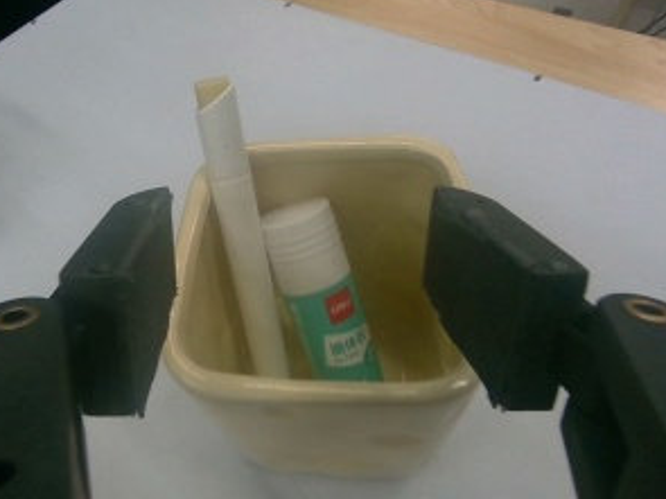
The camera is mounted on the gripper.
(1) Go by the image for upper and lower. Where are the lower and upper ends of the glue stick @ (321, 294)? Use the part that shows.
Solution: (354, 389) and (289, 205)
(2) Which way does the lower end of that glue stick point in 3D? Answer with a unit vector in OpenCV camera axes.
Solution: [0.31, 0.92, 0.24]
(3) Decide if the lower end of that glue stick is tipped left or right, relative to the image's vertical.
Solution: Right
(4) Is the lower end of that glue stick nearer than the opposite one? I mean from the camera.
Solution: No
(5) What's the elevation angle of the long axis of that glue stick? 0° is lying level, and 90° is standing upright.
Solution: 45°
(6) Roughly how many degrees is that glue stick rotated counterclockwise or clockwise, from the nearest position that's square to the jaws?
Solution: 20° counterclockwise
